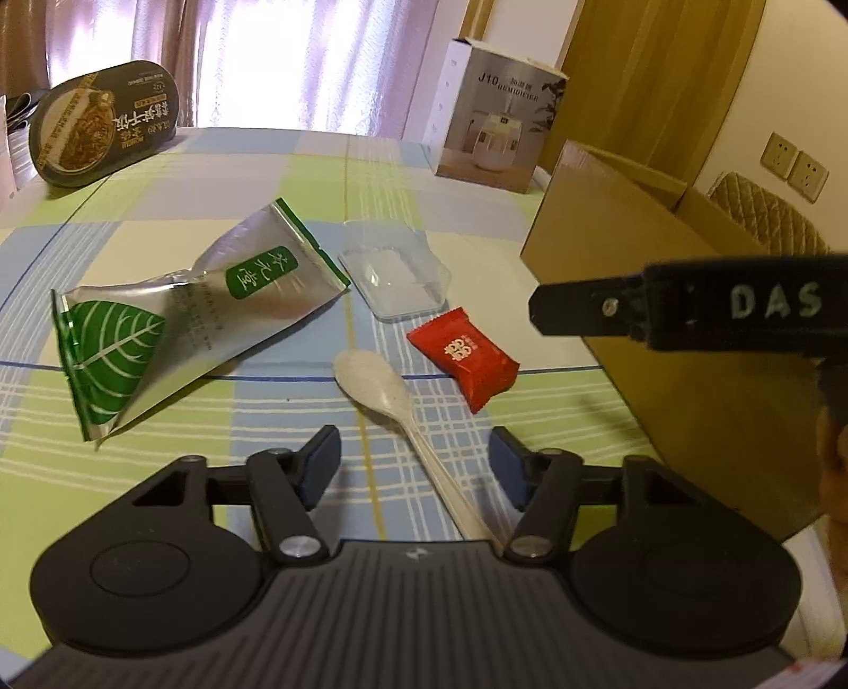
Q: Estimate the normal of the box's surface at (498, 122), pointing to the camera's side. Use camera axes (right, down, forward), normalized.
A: (0.14, 0.72, -0.68)
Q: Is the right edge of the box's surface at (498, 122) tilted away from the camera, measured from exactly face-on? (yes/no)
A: yes
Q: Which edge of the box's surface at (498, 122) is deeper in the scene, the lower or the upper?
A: the lower edge
